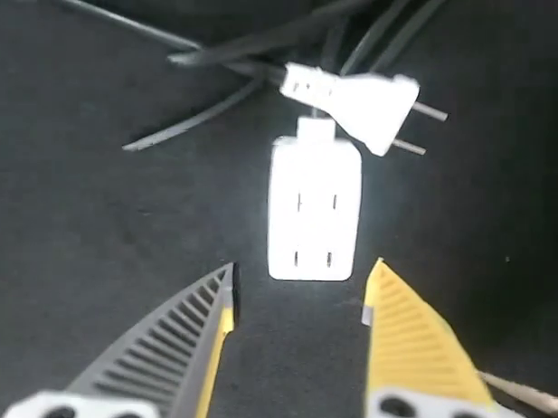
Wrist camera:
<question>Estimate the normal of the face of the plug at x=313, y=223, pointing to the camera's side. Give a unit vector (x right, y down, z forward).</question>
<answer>[0.04, 0.37, -0.93]</answer>
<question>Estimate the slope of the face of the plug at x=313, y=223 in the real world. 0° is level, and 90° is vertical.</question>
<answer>5 degrees.</answer>
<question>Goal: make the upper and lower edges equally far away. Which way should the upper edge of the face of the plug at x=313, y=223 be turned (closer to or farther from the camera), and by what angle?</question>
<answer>Turn it farther from the camera by 24 degrees.</answer>
